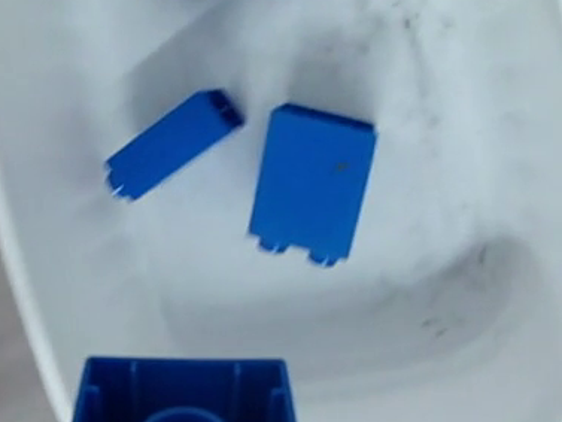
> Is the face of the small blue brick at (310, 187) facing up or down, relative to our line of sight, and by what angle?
down by 10°
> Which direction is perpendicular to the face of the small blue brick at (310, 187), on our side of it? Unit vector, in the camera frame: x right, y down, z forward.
x=-0.09, y=0.22, z=-0.97
